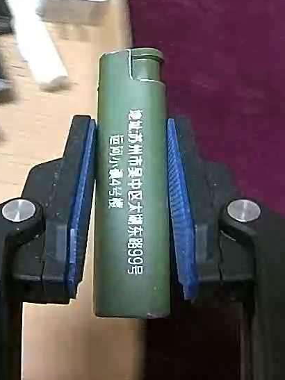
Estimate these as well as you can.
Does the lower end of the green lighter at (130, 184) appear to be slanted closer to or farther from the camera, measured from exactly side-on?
Closer to the camera
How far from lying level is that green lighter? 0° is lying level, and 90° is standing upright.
10 deg
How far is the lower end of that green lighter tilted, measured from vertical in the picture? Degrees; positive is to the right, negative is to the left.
1
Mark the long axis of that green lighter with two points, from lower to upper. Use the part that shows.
(133, 318) and (128, 48)
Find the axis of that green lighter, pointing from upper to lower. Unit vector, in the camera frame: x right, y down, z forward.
x=0.03, y=0.98, z=-0.21
